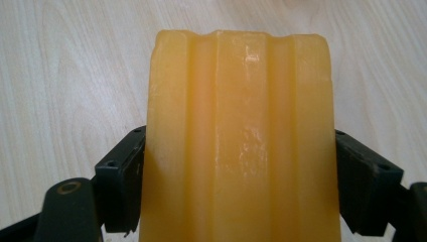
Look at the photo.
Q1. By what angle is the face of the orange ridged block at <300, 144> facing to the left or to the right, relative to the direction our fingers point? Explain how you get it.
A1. Normal (right, down, forward): [0.01, -0.12, -0.99]
Fingers: [-0.01, -0.31, 0.95]
Result: 0°

